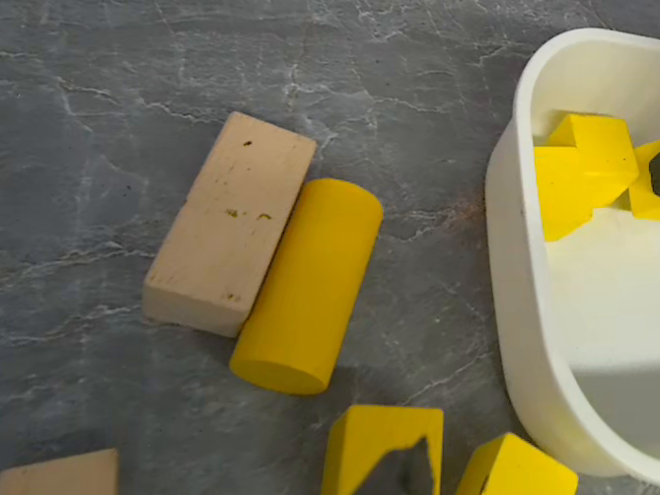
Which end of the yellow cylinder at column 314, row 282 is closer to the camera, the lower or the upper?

The lower end

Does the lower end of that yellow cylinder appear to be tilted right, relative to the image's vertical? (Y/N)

N

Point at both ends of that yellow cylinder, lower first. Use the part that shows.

column 272, row 391 and column 353, row 184

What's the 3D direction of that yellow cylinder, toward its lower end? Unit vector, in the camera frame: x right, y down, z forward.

(-0.32, 0.87, -0.37)

